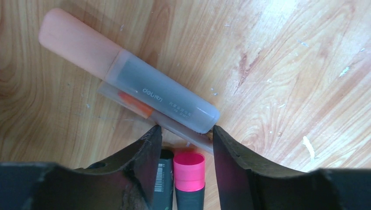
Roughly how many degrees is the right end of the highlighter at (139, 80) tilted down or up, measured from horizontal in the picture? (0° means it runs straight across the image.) 30 degrees down.
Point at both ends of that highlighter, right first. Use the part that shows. (214, 125) and (40, 23)
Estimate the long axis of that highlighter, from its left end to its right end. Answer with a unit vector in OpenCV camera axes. [0.83, 0.49, 0.26]
